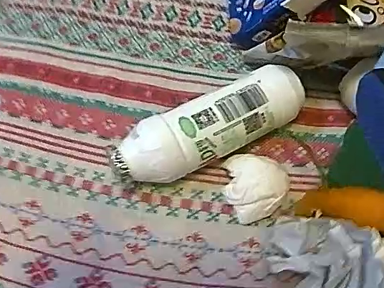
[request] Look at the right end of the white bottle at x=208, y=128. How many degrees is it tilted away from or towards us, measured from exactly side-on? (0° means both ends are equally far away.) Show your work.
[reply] Ends: right x=301, y=82; left x=113, y=169
Axis, left to right (right, down, forward): (0.89, -0.42, 0.21)
Result: 16° away
